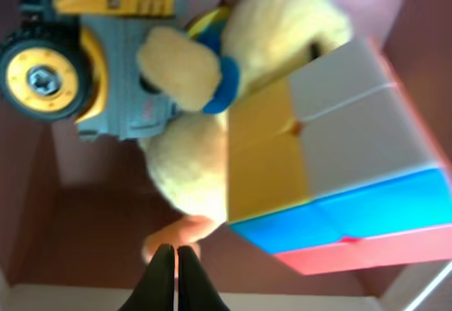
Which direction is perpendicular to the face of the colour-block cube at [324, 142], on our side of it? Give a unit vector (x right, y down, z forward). (-0.58, -0.48, -0.66)
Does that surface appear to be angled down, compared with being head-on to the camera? No.
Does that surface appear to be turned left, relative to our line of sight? Yes.
